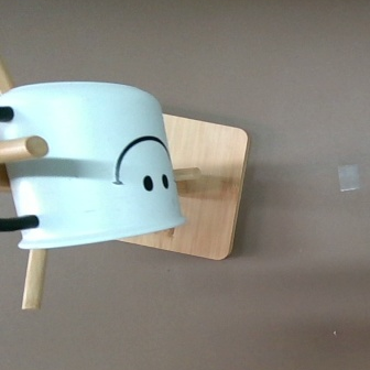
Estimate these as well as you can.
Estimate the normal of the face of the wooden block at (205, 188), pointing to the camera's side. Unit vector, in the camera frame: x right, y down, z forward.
(-0.39, -0.03, -0.92)
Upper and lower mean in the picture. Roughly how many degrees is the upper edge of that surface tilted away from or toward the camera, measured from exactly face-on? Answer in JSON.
{"direction": "away", "degrees": 1}
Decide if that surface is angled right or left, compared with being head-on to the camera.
left
